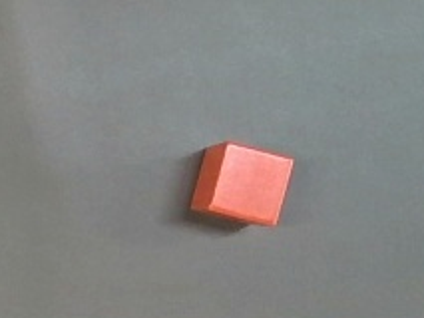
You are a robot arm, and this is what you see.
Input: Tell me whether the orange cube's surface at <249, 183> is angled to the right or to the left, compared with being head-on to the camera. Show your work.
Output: Normal (right, down, forward): x=0.36, y=-0.07, z=-0.93
Result: to the right
